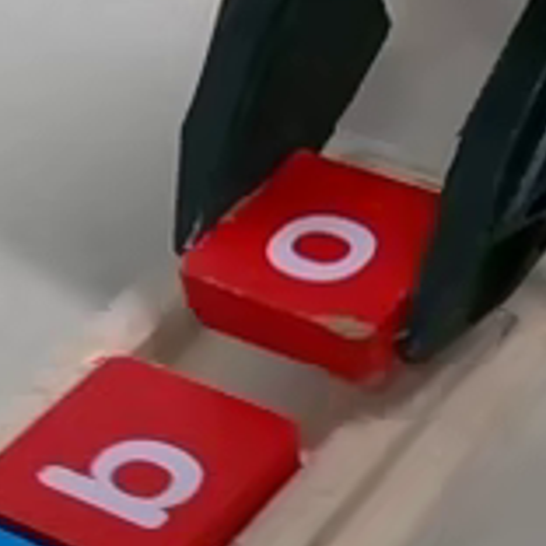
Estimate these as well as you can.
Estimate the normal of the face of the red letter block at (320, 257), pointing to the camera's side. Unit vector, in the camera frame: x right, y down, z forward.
(-0.10, -0.73, -0.67)
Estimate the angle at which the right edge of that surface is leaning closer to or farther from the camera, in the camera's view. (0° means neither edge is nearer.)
7 deg closer to the camera
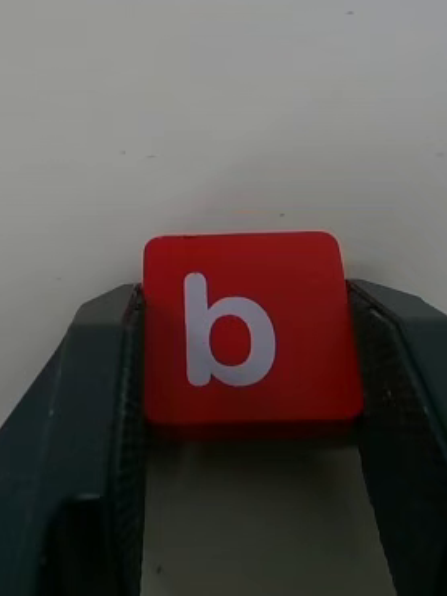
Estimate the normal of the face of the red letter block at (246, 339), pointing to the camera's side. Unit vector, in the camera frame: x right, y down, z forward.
(0.03, -0.43, -0.90)
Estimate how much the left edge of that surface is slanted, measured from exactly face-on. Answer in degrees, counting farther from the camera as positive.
-4
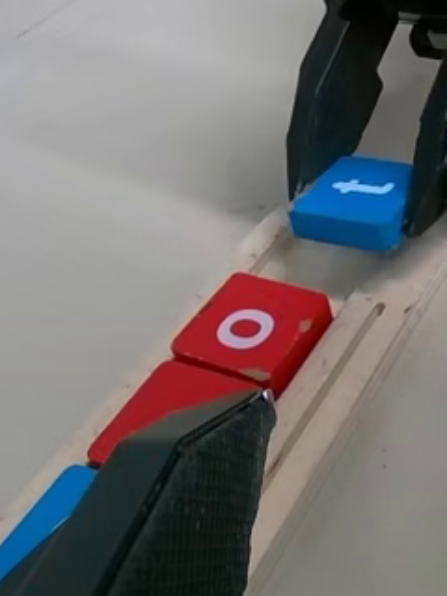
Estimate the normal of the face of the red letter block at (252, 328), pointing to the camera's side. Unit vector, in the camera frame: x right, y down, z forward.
(-0.26, -0.72, -0.65)
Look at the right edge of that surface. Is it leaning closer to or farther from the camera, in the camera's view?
closer to the camera
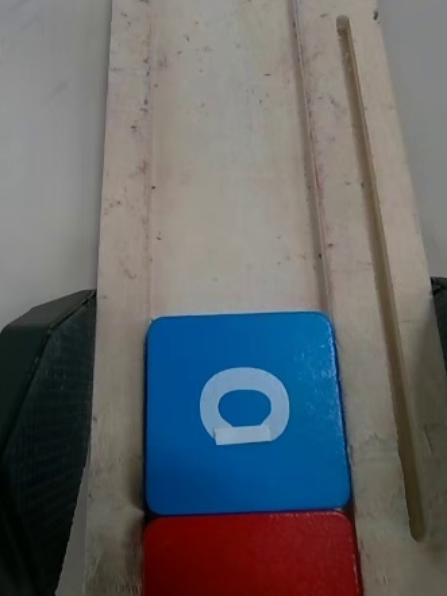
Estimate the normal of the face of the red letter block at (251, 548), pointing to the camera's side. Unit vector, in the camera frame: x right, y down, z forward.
(0.00, -0.37, -0.93)
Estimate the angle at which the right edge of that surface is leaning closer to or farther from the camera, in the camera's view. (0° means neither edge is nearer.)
3 deg farther from the camera
